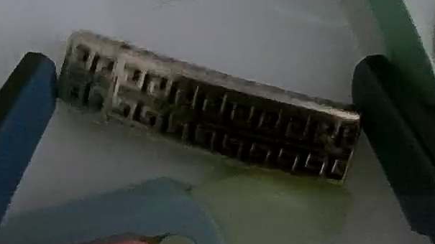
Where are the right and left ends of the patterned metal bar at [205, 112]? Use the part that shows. [355, 150] and [60, 61]
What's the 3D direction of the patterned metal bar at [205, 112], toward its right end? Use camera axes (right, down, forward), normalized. x=0.95, y=0.30, z=-0.04
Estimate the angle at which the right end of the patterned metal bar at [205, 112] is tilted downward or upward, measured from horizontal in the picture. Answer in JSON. {"direction": "down", "degrees": 17}
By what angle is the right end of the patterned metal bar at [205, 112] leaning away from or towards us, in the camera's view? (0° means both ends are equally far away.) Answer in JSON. {"direction": "towards", "degrees": 5}
